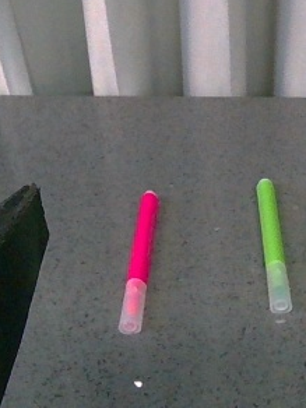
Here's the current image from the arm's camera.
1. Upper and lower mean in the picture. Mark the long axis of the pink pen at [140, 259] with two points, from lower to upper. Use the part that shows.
[128, 333] and [151, 190]
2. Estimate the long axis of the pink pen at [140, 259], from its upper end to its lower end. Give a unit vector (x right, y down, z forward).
x=-0.10, y=0.69, z=-0.72
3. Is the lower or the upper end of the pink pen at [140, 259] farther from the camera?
Upper.
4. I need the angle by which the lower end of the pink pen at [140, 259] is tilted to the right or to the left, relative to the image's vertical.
9° left.
